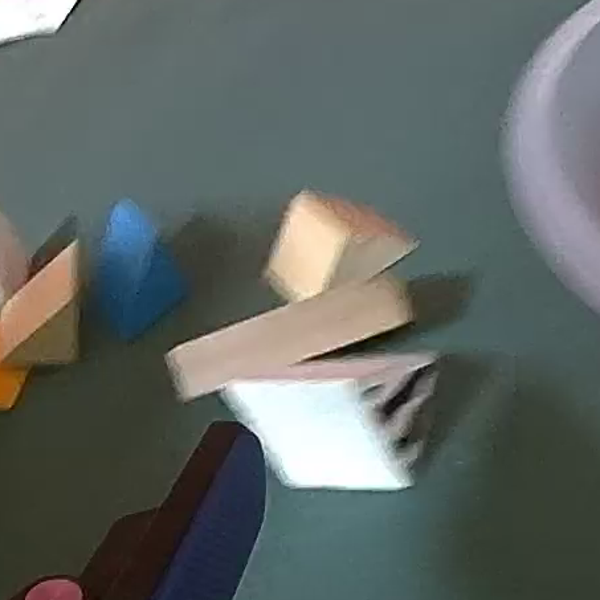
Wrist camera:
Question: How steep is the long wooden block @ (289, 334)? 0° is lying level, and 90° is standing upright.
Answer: 1 degree

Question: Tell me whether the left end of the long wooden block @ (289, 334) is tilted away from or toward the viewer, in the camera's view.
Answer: away

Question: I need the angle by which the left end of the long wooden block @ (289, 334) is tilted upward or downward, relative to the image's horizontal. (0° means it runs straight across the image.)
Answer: 19 degrees down

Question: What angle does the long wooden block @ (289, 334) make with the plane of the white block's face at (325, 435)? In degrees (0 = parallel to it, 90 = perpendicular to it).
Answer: 24 degrees

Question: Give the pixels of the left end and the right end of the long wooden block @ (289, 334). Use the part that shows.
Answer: (171, 374) and (408, 294)

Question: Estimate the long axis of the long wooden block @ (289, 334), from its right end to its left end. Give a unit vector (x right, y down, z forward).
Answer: [-0.94, 0.32, 0.12]

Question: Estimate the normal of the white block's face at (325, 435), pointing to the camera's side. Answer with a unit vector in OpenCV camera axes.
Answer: [-0.28, 0.69, -0.67]

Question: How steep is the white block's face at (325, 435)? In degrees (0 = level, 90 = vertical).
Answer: 87 degrees

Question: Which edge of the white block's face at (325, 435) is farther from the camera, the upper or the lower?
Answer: lower

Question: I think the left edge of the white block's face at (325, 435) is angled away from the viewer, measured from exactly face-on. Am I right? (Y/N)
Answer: Y

